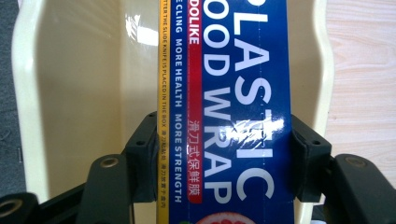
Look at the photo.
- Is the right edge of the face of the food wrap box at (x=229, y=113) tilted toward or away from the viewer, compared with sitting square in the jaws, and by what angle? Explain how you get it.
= Normal (right, down, forward): [0.05, -0.10, -0.99]
Line between the fingertips: [1.00, 0.01, 0.00]
Result: 3 degrees away
